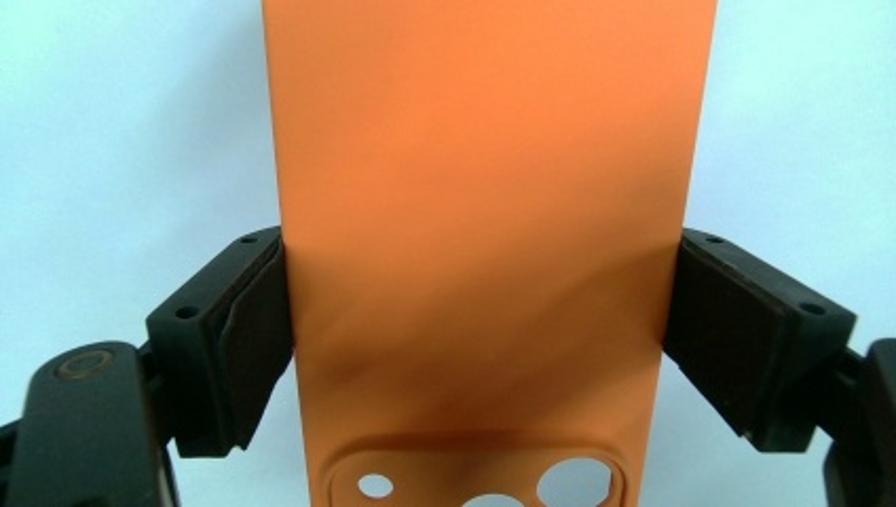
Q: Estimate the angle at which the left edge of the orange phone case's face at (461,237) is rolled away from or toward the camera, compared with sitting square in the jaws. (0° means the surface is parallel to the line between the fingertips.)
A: 0 degrees
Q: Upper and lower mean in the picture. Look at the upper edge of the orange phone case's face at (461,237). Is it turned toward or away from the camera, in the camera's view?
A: toward the camera
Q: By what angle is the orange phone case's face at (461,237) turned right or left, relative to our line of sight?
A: right by 2 degrees
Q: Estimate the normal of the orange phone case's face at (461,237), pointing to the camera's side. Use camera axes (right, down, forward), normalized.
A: (0.00, 0.27, -0.96)
